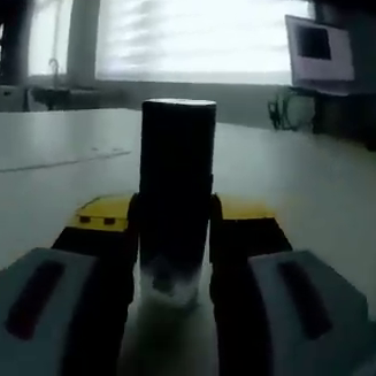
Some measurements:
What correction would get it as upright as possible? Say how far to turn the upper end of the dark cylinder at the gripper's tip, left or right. turn it left by 1°
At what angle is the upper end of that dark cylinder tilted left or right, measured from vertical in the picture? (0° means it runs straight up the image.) right by 5°
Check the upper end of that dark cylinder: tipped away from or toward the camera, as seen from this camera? toward the camera
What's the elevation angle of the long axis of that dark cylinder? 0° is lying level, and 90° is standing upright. 88°
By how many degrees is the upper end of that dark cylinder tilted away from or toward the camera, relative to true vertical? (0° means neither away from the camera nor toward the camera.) away from the camera by 1°
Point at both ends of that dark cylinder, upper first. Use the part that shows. <183, 100> and <167, 287>
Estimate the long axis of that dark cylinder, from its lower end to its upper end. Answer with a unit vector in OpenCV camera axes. [0.08, -0.92, -0.39]
